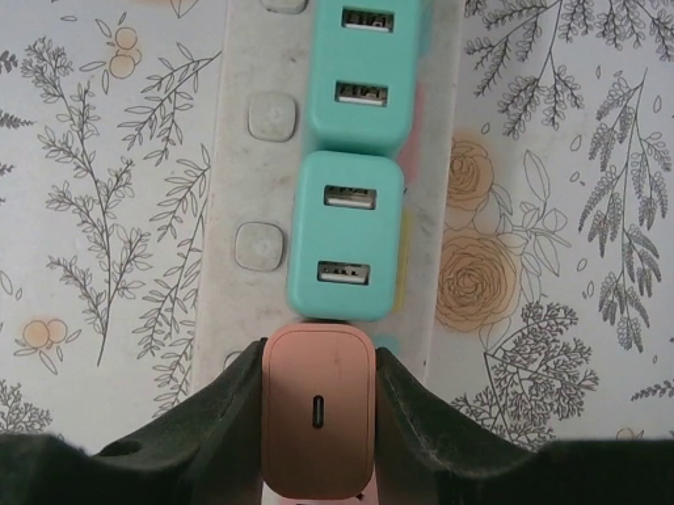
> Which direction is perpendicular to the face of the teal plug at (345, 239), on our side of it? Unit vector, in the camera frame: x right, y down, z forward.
[0.08, -0.06, -1.00]
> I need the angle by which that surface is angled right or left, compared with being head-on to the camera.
Right by 5°
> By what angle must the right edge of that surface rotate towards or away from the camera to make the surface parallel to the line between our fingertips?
Turn it towards the camera by 4°
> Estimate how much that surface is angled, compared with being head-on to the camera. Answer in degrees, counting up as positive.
5
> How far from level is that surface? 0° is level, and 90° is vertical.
0°
